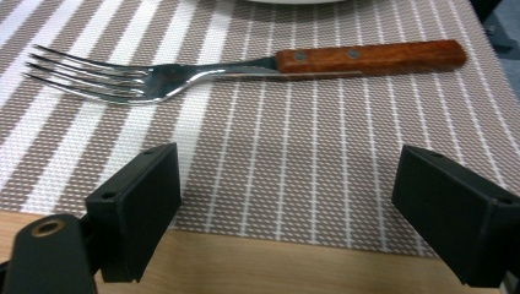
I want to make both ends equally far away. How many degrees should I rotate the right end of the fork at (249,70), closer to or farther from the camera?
Turn it 1 deg closer to the camera
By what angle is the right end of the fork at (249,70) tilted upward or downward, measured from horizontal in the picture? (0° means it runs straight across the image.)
5 deg upward
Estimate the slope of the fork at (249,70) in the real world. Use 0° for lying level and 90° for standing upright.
4 deg
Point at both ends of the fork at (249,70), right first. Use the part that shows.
(465,51) and (29,91)
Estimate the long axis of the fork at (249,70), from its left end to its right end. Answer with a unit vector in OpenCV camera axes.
[0.99, -0.10, 0.02]
